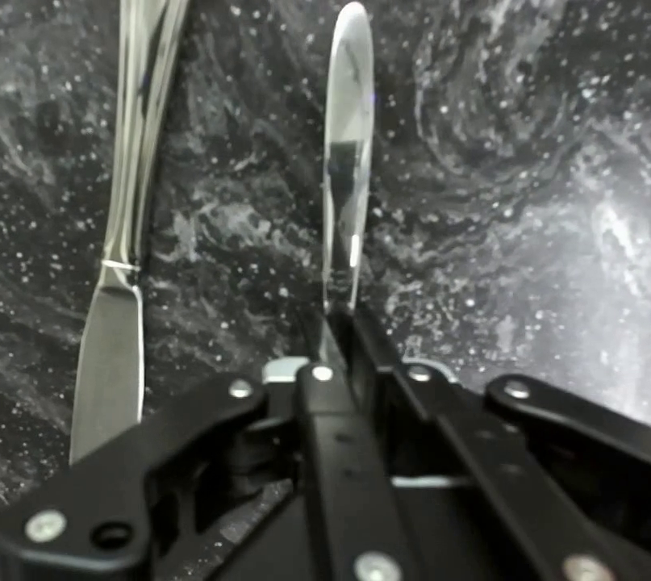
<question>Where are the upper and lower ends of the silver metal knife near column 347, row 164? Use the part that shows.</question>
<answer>column 355, row 1 and column 339, row 310</answer>
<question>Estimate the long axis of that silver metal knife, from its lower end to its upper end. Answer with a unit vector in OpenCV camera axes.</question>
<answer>(0.04, -0.96, -0.27)</answer>
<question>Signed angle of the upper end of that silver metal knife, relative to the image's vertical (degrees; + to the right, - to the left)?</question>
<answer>3</answer>
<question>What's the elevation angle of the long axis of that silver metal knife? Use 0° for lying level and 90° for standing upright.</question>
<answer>0 degrees</answer>
